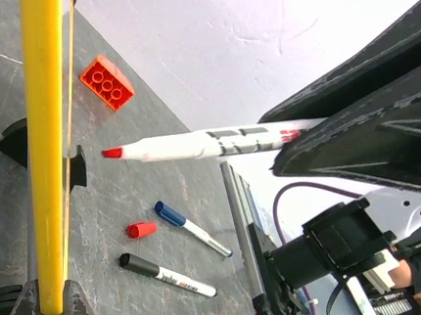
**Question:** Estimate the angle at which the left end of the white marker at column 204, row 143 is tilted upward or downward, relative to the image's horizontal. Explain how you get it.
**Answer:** Ends: left column 102, row 156; right column 323, row 129
Result: 7° downward

